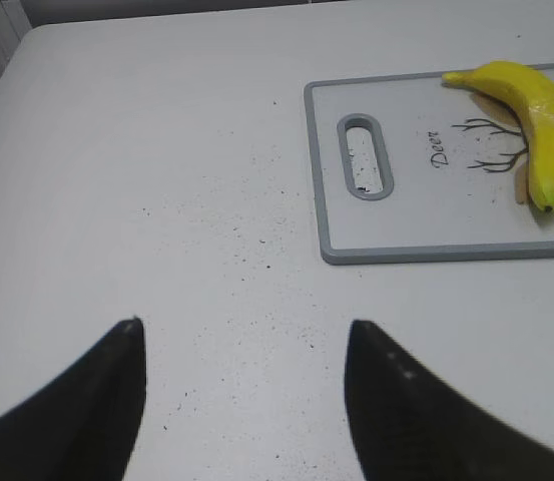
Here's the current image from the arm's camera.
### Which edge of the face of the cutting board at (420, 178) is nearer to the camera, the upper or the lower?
lower

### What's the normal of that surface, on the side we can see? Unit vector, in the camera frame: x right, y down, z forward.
x=-0.05, y=-0.59, z=-0.81

